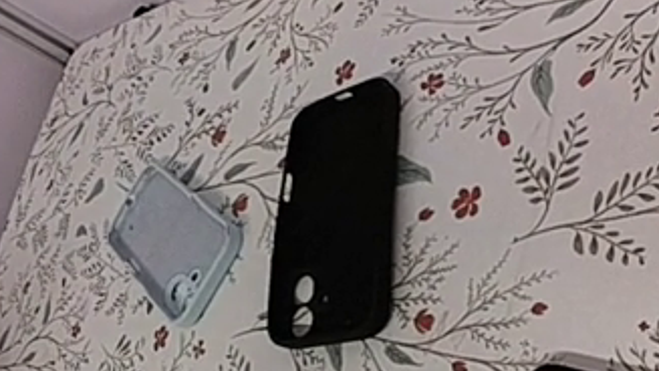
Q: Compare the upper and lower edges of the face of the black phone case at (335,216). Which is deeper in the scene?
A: the upper edge
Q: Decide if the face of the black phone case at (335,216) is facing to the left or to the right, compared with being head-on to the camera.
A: to the left
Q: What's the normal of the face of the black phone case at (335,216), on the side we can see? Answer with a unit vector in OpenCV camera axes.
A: (-0.67, -0.37, -0.64)
